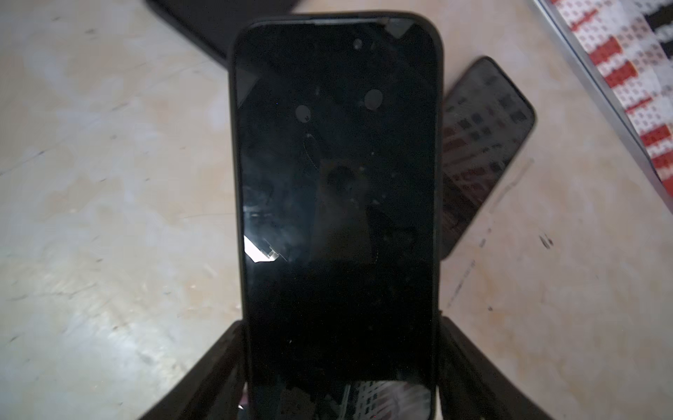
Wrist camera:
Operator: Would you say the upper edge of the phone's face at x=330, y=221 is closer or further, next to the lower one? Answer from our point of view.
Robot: closer
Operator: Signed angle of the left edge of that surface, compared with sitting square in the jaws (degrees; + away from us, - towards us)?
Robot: 2
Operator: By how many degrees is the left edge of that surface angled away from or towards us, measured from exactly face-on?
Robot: 4° away from us
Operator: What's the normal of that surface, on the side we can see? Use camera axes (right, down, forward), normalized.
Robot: x=-0.04, y=0.10, z=-0.99
